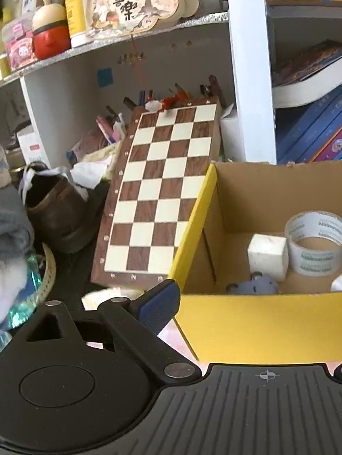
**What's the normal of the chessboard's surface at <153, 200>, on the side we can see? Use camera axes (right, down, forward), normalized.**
(-0.37, -0.37, -0.85)

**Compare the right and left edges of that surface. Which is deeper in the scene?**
left

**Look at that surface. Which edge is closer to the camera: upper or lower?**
lower

